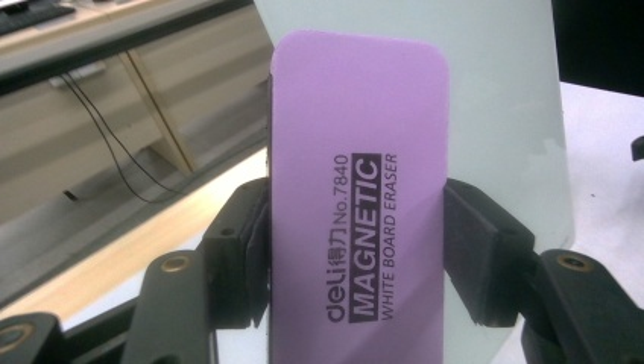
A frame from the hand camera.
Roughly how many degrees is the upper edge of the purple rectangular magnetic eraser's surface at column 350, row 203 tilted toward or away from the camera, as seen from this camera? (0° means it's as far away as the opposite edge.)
0°.

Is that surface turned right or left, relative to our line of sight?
Right.

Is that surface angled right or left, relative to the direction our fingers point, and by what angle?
Right by 11°.

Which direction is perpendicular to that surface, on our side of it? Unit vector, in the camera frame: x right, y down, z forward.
(0.17, -0.07, -0.98)

